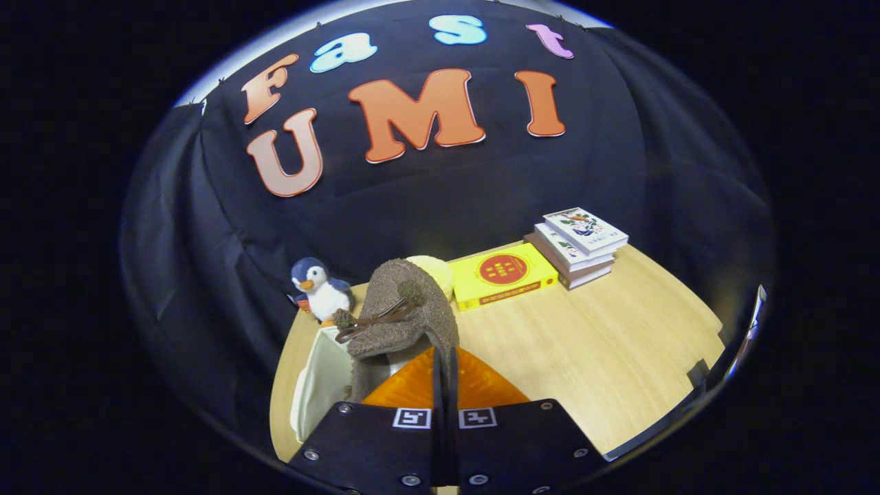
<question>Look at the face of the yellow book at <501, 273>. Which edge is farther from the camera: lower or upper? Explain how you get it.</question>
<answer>Normal (right, down, forward): (-0.21, -0.83, -0.52)
Result: the upper edge</answer>
